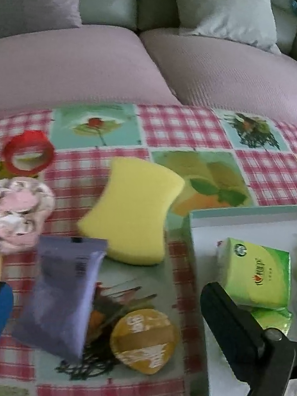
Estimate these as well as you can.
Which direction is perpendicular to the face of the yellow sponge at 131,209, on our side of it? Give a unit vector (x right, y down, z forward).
x=0.16, y=-0.52, z=-0.84
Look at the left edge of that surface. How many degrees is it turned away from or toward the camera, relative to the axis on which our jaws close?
Away by 1°
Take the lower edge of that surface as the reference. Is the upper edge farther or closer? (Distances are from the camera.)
Farther
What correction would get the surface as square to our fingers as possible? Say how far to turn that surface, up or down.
Turn it down by 42°
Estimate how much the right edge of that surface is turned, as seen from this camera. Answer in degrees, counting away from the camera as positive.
6
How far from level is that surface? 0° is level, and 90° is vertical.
3°
